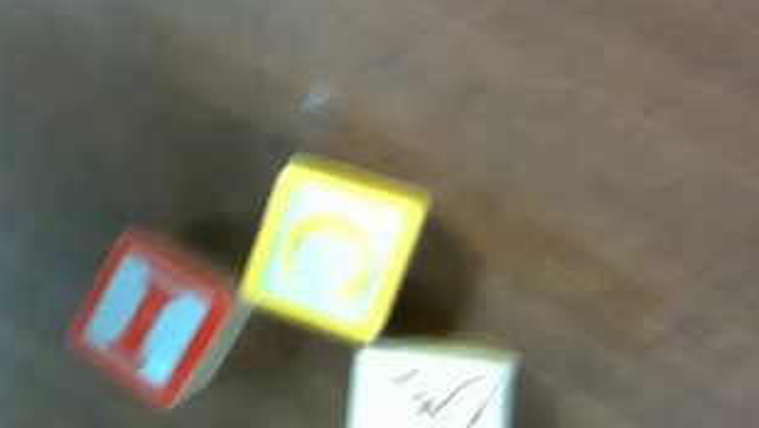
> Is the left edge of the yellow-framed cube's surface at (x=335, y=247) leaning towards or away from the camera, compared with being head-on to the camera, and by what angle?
Away from the camera by 7°
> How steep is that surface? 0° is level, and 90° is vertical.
1°
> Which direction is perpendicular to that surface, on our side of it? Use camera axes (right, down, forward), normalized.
(-0.07, -0.04, -1.00)
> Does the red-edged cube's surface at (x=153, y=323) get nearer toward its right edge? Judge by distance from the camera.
Yep
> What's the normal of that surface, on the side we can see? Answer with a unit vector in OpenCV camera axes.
(-0.08, -0.01, -1.00)
